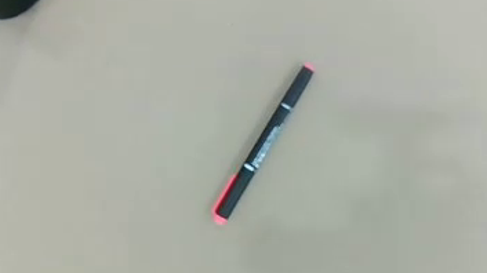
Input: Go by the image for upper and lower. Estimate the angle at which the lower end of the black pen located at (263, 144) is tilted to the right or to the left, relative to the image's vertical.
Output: 32 degrees to the left.
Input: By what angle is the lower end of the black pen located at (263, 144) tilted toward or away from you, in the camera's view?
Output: 3 degrees away from me.
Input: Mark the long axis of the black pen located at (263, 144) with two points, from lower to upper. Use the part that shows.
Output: (215, 222) and (312, 66)
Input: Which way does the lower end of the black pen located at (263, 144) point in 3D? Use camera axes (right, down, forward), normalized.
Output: (-0.52, 0.85, 0.05)
